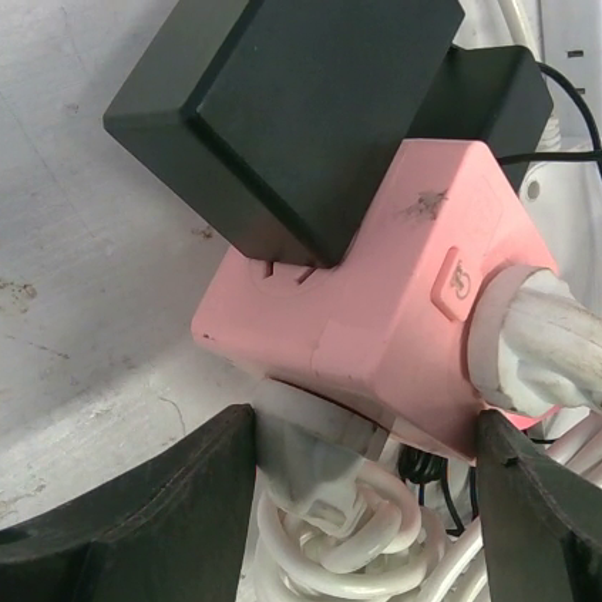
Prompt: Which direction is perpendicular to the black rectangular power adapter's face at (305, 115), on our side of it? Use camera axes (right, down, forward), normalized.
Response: [0.60, 0.10, -0.79]

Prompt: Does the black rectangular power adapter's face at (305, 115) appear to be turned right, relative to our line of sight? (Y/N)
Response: Y

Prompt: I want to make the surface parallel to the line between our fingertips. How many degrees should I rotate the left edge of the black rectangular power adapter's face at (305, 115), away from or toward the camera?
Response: Turn it away from the camera by 45 degrees

